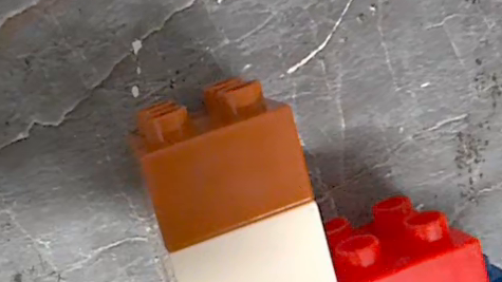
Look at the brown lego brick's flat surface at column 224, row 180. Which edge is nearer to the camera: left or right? left
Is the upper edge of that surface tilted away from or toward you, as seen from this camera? toward
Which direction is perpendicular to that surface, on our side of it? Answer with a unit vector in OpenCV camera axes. (0.25, 0.12, -0.96)
